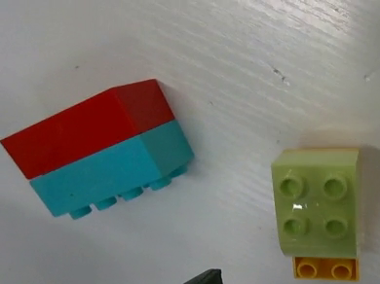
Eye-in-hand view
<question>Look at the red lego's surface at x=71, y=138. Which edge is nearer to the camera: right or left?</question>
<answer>right</answer>
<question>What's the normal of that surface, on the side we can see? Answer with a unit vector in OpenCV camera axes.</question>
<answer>(-0.44, 0.22, -0.87)</answer>
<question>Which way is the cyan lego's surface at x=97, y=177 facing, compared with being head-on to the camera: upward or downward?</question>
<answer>down</answer>
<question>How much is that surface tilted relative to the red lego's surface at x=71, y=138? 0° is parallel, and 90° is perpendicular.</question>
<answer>2°</answer>
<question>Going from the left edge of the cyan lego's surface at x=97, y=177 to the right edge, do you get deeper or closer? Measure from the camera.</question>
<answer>closer</answer>
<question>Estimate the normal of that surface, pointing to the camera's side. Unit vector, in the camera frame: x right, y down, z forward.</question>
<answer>(-0.42, 0.26, -0.87)</answer>
